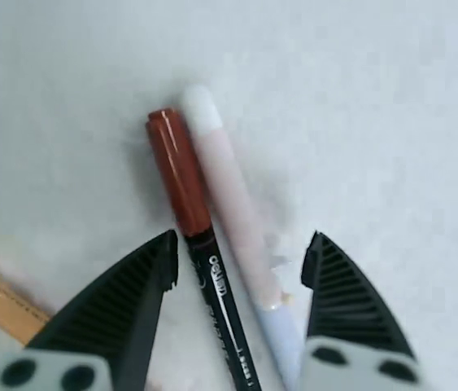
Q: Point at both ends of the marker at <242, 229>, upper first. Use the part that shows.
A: <190, 86> and <300, 388>
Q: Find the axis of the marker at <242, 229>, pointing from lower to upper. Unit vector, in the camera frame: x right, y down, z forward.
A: x=-0.34, y=-0.92, z=-0.20
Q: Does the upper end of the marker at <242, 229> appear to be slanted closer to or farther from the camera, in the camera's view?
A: closer
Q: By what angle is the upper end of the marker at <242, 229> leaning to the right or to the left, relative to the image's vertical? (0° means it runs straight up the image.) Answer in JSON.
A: {"direction": "left", "degrees": 20}
